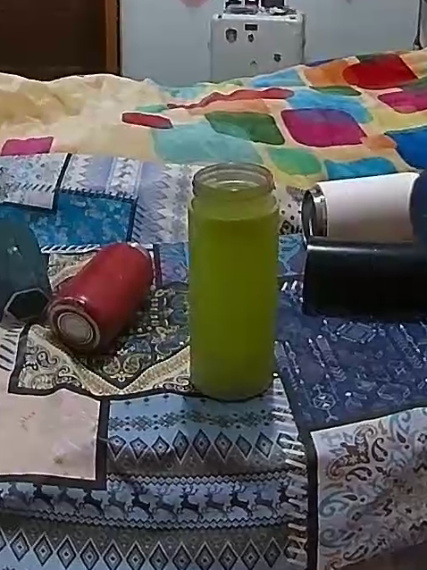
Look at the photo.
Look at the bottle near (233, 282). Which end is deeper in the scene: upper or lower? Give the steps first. Ends: lower (229, 399); upper (235, 164)
Axis, upper to lower (right, down, forward): (0.00, 0.87, 0.50)
Result: lower
